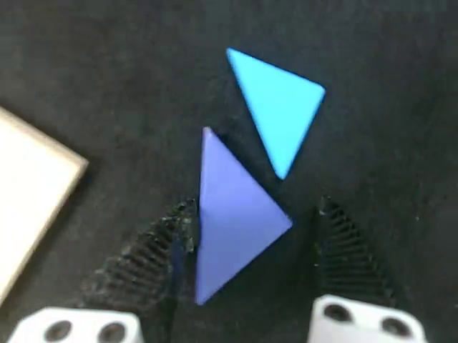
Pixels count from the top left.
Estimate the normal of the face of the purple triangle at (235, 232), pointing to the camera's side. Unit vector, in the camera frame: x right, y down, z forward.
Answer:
x=0.11, y=0.27, z=-0.96
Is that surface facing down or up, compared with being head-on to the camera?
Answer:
down
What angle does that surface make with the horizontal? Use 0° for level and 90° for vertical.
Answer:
3 deg
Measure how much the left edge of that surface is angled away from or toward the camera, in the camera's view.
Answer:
8 deg toward
